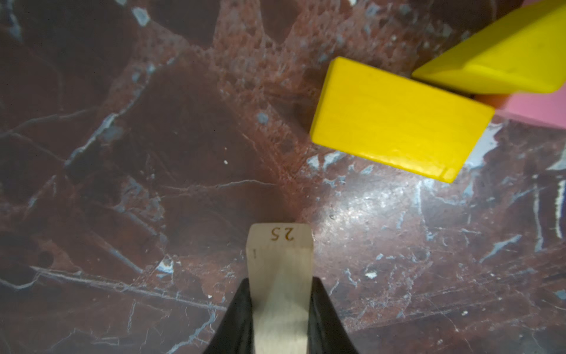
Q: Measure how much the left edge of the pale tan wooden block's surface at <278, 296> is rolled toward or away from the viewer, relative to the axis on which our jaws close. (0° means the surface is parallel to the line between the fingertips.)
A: 1° away.
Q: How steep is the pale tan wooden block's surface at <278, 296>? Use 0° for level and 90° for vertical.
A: 2°.
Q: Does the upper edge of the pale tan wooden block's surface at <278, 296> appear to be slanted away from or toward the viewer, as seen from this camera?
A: Toward.
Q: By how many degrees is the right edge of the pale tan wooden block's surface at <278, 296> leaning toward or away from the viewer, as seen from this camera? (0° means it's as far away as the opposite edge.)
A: 3° toward.
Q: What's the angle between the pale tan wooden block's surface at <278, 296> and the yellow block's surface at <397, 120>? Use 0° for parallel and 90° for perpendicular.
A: 3°.
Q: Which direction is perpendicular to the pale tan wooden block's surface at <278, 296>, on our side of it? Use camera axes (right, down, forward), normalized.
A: x=-0.02, y=0.35, z=-0.94
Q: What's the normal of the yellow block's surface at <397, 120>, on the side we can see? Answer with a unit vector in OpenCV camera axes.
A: x=-0.04, y=0.39, z=-0.92
